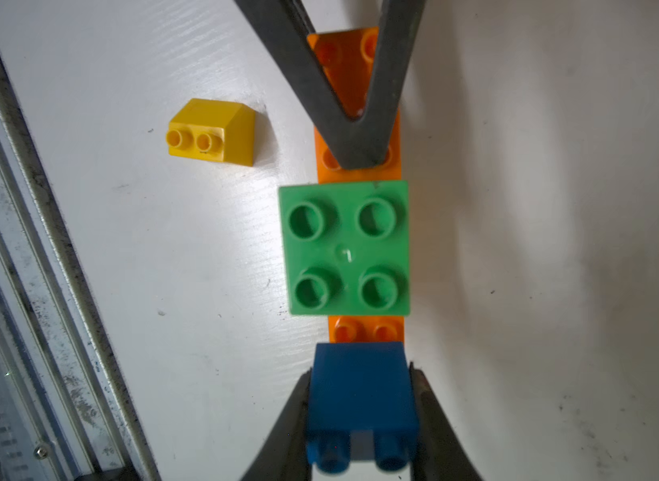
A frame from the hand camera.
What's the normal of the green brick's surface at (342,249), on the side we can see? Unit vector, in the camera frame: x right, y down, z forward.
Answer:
x=-0.14, y=0.23, z=-0.96
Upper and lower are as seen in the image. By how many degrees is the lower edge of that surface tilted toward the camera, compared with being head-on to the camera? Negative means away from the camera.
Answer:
-15
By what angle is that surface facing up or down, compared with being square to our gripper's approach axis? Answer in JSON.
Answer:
{"direction": "up", "degrees": 14}
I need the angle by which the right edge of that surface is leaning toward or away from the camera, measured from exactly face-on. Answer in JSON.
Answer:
{"direction": "toward", "degrees": 5}
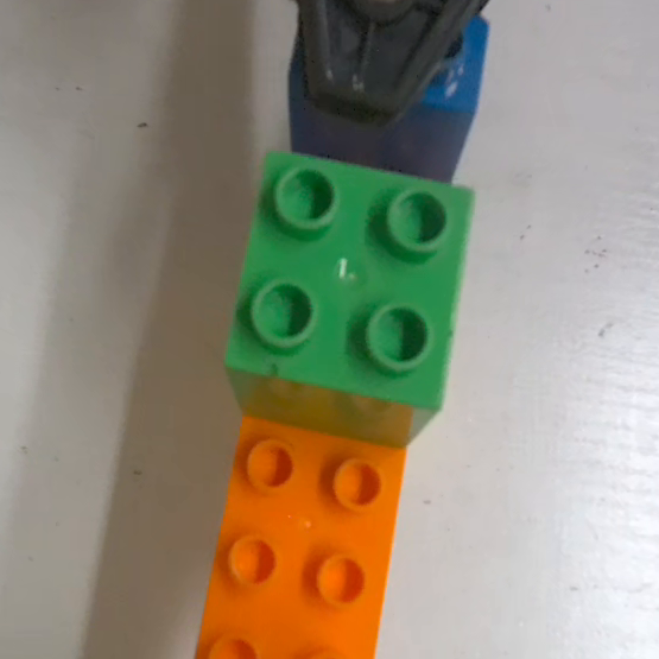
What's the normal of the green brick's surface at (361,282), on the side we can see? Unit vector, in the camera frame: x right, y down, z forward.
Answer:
x=-0.05, y=-0.19, z=-0.98
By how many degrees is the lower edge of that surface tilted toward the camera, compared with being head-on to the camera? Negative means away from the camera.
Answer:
14
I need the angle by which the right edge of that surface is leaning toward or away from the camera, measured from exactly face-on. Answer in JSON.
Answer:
{"direction": "toward", "degrees": 1}
